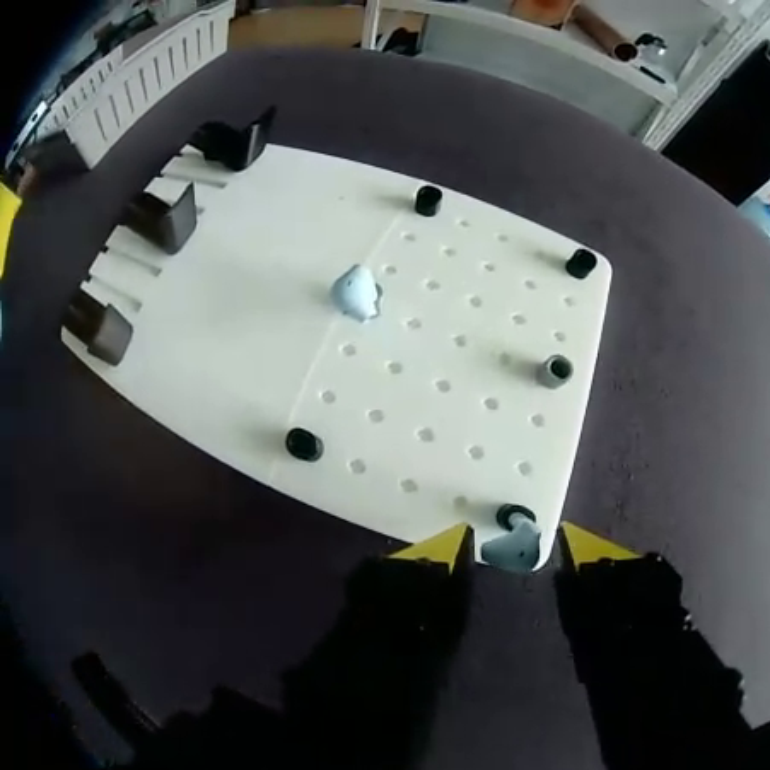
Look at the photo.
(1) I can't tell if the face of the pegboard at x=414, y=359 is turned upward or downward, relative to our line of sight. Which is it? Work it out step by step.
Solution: Normal (right, down, forward): x=-0.03, y=-0.27, z=-0.96
Result: Up.
